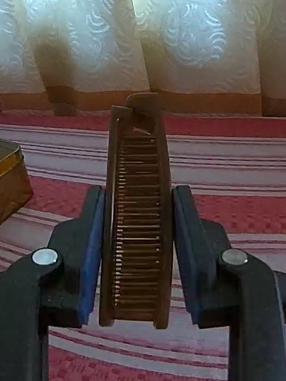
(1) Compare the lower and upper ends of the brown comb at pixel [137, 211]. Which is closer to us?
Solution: the lower end
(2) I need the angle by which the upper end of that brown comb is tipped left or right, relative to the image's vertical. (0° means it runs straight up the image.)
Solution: right by 1 deg
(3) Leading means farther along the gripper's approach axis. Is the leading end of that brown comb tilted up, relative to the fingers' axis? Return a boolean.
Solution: true
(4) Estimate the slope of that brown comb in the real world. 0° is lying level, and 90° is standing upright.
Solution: 29 deg
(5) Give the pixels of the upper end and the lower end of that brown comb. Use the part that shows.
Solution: [139, 93] and [136, 329]
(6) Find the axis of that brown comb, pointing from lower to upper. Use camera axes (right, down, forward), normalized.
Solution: x=0.00, y=-0.91, z=0.41
